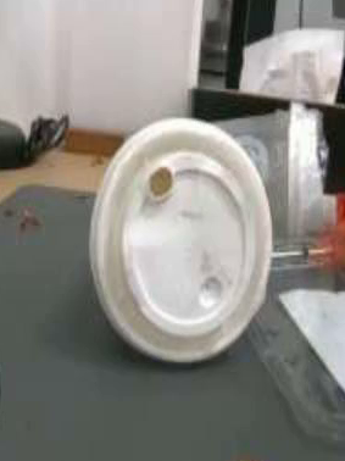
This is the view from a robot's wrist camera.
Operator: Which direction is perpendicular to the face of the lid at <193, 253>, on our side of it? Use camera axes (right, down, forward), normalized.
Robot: x=0.18, y=0.04, z=-0.98
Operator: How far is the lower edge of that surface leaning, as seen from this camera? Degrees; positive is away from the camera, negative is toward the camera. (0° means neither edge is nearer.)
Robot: 4
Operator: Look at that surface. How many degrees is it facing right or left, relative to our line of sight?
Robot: Right by 12 degrees.
